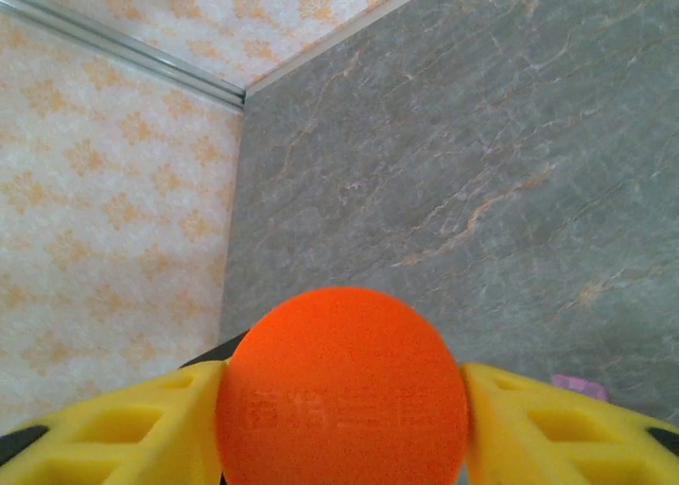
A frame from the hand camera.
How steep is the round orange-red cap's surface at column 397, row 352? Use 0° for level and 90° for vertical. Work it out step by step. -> Normal (right, down, forward): x=-0.10, y=-0.31, z=-0.95
Up: x=-0.72, y=-0.16, z=-0.67
Result: 40 degrees
